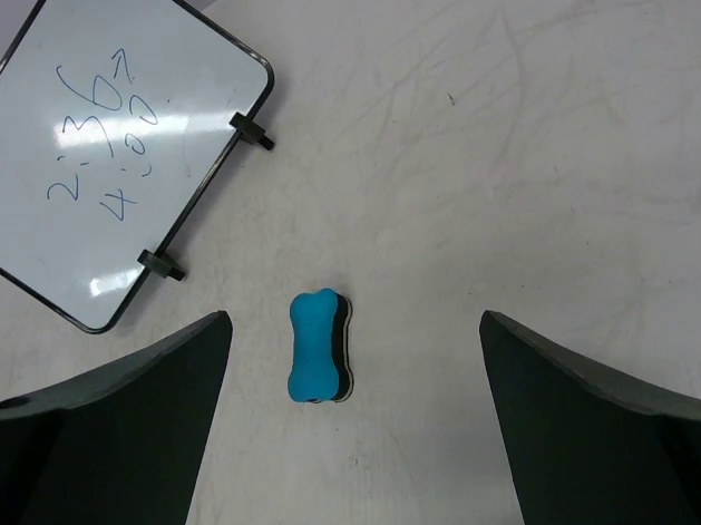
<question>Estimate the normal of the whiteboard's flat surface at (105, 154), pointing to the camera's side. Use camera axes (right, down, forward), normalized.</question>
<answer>[-0.02, 0.03, -1.00]</answer>
